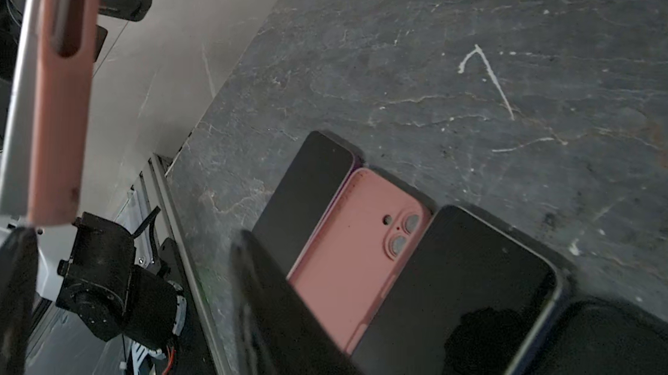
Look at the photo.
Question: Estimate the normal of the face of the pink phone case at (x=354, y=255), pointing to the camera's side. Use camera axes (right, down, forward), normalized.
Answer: [-0.64, -0.40, -0.66]

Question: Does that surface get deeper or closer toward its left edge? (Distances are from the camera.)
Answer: Deeper

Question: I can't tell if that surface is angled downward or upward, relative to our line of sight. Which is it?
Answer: Up

